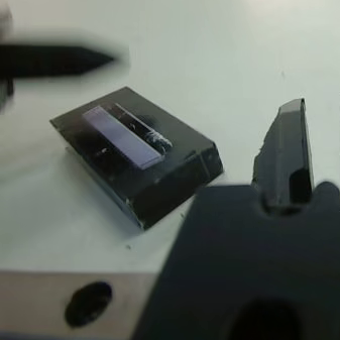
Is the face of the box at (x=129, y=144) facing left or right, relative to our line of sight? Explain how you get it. Normal (right, down, forward): (-0.36, -0.64, -0.68)
Result: Left
